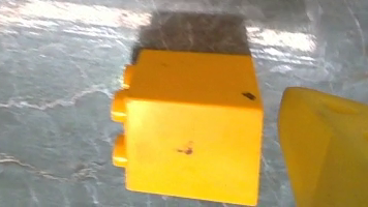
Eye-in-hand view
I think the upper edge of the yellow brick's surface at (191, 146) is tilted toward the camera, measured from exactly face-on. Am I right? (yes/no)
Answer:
Yes
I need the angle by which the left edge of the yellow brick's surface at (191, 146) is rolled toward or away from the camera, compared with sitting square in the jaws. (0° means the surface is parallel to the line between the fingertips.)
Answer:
10 deg away
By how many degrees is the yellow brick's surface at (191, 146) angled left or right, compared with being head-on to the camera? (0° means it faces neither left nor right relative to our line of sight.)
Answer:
4 deg left
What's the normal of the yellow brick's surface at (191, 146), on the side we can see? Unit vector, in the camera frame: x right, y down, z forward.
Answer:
(-0.07, 0.53, -0.85)
